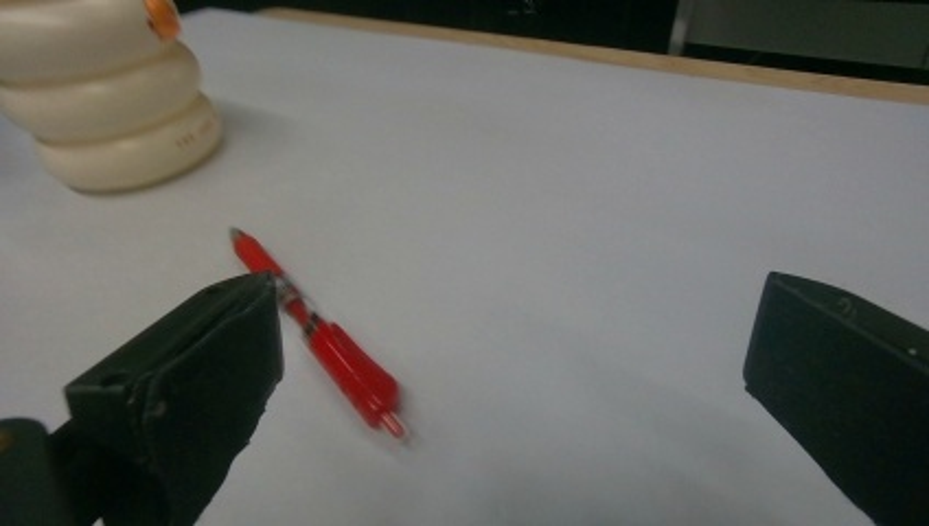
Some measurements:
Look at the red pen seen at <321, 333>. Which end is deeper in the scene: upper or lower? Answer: upper
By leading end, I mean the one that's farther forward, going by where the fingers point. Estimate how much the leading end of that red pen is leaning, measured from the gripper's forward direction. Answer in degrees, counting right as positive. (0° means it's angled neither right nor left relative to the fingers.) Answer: -43
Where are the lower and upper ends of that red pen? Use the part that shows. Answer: <406, 433> and <233, 228>
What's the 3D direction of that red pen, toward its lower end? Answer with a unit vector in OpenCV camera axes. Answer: x=0.65, y=0.48, z=-0.59
